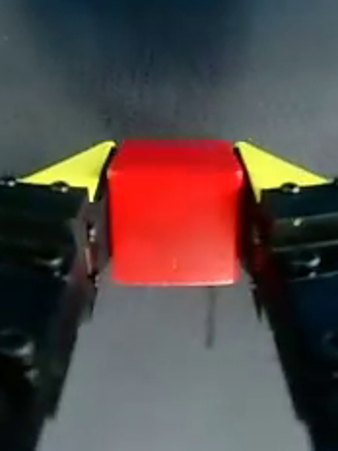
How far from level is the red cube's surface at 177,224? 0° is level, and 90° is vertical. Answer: 3°
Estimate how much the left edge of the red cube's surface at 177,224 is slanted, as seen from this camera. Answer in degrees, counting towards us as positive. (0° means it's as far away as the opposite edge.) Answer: -2
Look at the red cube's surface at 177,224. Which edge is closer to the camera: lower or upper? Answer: the upper edge
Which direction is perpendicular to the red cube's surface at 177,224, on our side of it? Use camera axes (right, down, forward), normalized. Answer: x=-0.05, y=0.44, z=-0.90
